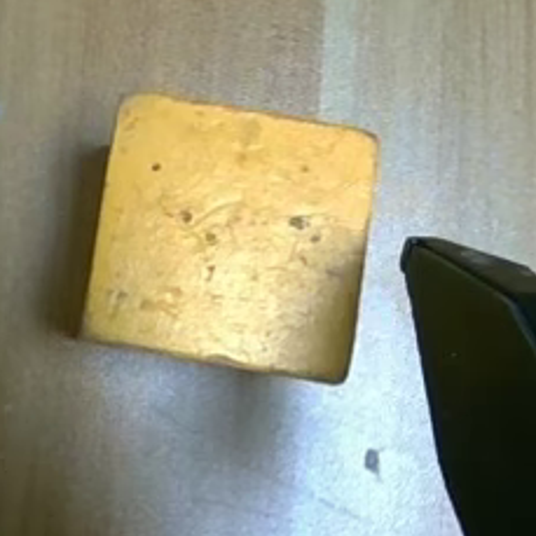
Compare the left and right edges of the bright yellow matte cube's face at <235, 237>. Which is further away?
the right edge

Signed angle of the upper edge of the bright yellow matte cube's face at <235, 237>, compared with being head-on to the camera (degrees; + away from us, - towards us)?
8

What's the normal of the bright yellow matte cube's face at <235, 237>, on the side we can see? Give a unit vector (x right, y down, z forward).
x=0.20, y=-0.11, z=-0.97

